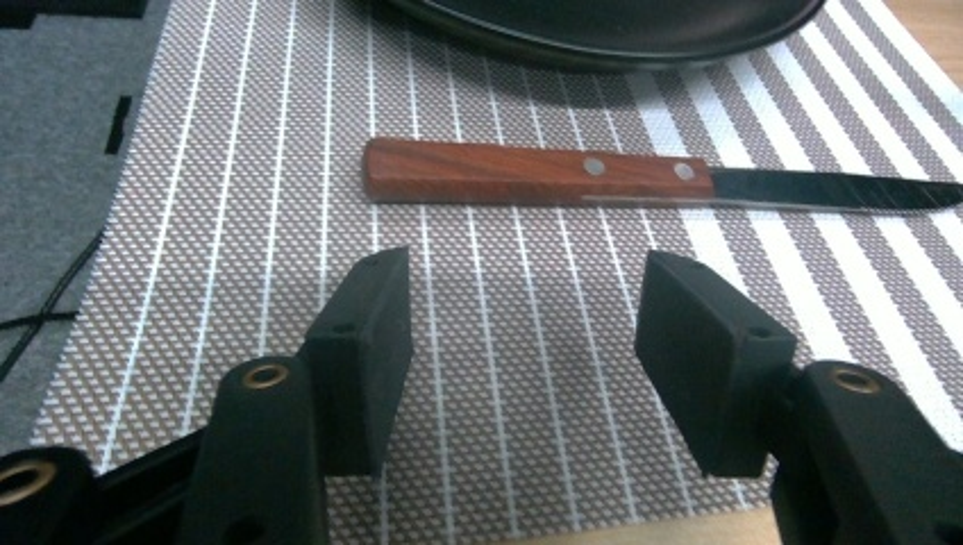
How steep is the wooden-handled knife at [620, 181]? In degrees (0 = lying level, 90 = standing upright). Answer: 3 deg
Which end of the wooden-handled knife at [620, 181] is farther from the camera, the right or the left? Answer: the right end
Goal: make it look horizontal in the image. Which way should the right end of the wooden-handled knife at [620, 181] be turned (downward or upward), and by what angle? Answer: turn it upward by 3 deg
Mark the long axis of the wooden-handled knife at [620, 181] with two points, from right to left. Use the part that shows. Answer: [962, 200] and [364, 168]
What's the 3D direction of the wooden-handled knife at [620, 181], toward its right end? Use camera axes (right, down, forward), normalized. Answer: [0.97, 0.01, 0.23]
